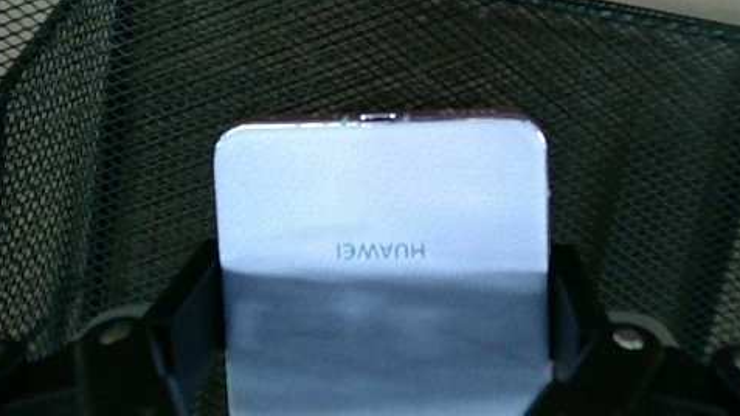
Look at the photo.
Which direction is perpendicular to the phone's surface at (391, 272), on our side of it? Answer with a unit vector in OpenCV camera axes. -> (-0.06, 0.25, -0.97)
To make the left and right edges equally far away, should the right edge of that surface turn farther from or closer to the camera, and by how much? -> turn it 1 deg farther from the camera
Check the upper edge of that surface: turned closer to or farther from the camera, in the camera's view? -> closer
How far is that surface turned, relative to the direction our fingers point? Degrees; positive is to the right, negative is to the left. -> 2
